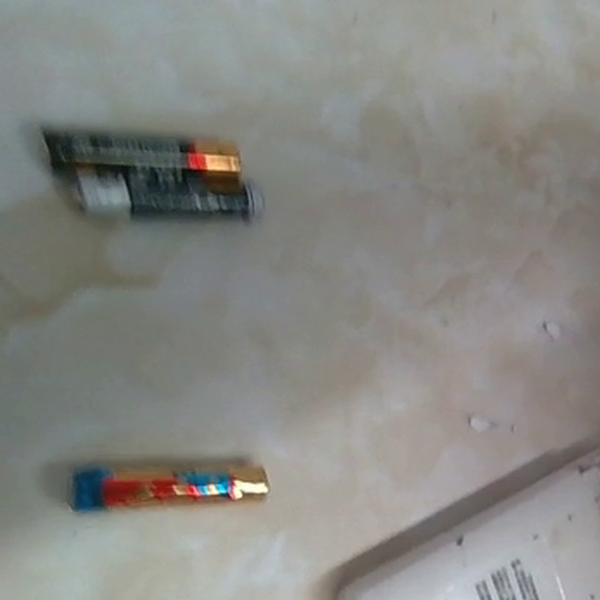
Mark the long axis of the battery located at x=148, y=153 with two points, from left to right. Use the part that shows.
x=44, y=144 and x=240, y=160
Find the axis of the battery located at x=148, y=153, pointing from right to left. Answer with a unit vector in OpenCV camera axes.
x=-0.92, y=0.08, z=-0.39
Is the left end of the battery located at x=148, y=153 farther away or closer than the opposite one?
Closer
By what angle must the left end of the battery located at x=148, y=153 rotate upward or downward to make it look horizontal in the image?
Turn it 4 degrees down
